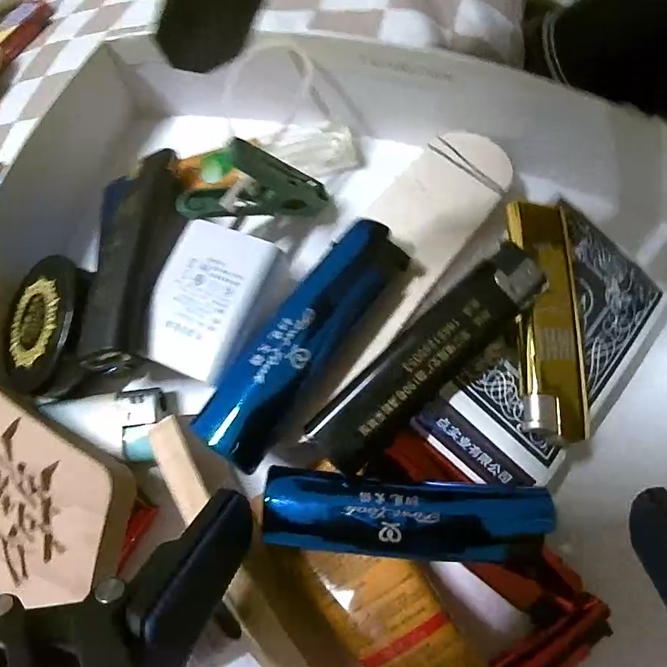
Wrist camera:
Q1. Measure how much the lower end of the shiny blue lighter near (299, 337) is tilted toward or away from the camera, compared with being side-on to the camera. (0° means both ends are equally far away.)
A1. 11° toward the camera

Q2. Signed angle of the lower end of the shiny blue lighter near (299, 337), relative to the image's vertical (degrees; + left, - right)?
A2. 38

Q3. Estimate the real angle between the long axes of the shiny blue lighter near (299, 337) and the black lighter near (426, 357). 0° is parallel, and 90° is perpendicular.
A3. 16°

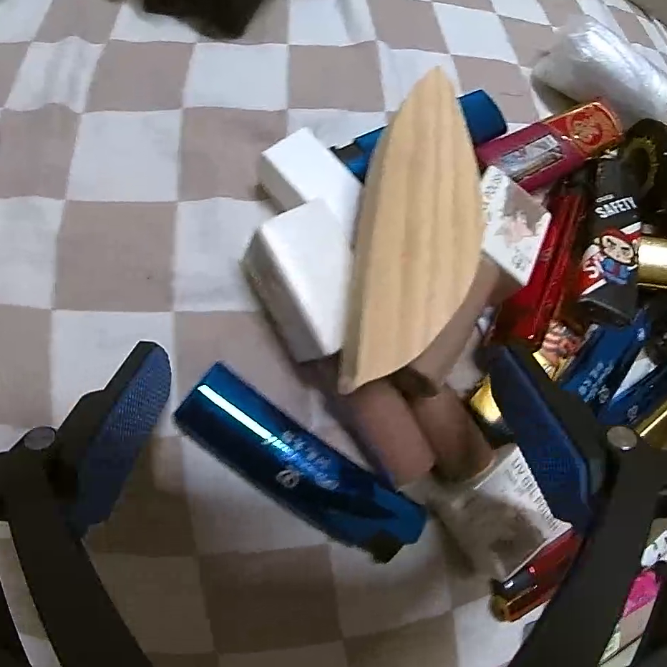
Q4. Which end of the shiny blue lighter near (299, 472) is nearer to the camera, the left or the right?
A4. the left end

